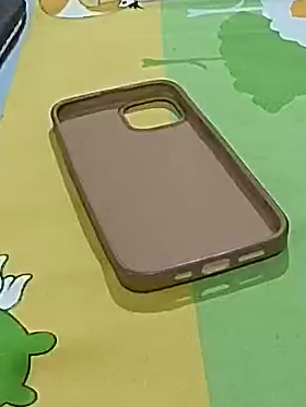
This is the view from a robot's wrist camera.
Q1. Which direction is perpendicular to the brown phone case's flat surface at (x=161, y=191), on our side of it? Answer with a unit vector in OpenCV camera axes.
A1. (-0.06, -0.78, -0.62)

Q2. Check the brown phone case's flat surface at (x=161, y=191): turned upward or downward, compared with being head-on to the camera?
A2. Upward.

